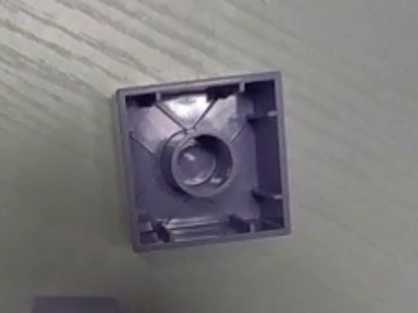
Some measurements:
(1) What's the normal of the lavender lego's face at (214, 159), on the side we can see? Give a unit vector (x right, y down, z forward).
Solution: (0.10, 0.08, -0.99)
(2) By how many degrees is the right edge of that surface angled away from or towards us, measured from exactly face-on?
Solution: Away by 6°.
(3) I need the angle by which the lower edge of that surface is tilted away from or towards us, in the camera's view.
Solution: Away by 5°.
